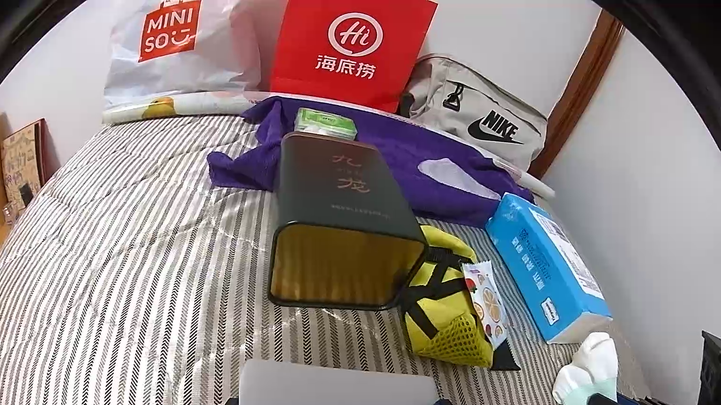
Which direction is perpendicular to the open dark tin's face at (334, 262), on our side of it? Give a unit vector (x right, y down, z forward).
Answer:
x=0.17, y=0.57, z=-0.80
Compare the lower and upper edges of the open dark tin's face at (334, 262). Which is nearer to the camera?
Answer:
Upper.
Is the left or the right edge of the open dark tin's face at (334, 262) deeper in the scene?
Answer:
Right.
